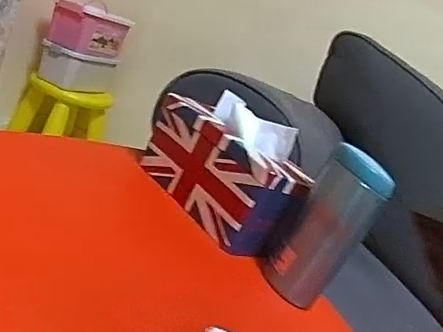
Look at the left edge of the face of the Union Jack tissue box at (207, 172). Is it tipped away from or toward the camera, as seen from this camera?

away

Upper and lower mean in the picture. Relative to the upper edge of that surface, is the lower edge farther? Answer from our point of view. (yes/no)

no

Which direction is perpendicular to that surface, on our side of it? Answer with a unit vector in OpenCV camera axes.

(-0.62, -0.12, -0.77)

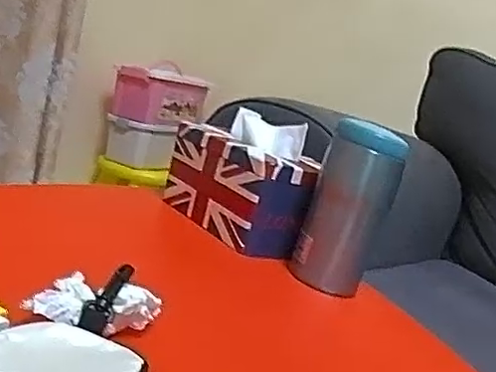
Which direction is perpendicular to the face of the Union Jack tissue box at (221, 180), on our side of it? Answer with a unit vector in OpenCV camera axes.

(-0.79, -0.09, -0.61)

